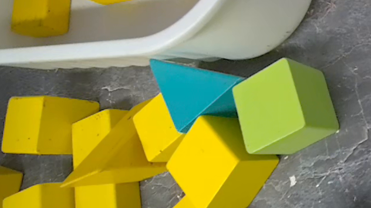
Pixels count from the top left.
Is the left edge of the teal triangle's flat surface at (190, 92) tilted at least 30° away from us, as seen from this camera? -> yes
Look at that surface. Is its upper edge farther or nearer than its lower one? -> farther
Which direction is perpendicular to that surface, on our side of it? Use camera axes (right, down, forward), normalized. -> (-0.73, -0.12, -0.67)
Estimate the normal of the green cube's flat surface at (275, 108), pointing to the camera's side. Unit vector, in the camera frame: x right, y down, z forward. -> (-0.72, -0.12, -0.68)
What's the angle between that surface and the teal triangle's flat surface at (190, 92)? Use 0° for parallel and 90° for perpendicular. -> 1°
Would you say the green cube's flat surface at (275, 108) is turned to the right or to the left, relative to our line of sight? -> left
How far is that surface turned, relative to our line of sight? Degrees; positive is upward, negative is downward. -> 7
